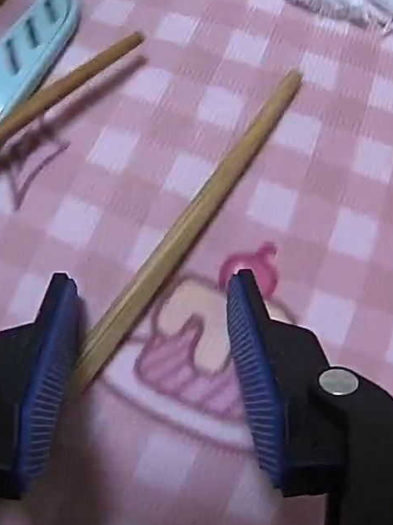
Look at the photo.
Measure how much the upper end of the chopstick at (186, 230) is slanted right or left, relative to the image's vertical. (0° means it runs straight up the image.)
37 deg right.
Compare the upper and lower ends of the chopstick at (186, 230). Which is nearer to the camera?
Lower.
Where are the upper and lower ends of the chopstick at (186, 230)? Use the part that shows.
(300, 72) and (68, 383)
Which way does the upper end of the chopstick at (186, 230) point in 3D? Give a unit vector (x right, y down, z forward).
x=0.57, y=-0.79, z=0.22
